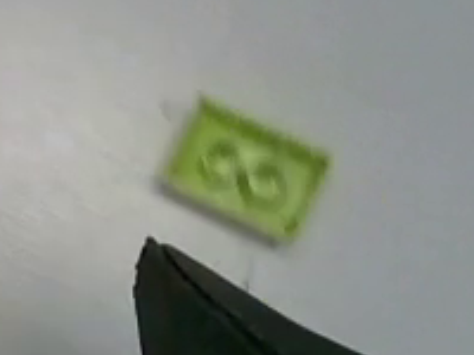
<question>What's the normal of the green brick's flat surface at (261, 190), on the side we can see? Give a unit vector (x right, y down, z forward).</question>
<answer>(0.12, 0.10, -0.99)</answer>
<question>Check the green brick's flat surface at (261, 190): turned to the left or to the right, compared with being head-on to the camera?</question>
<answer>Right</answer>
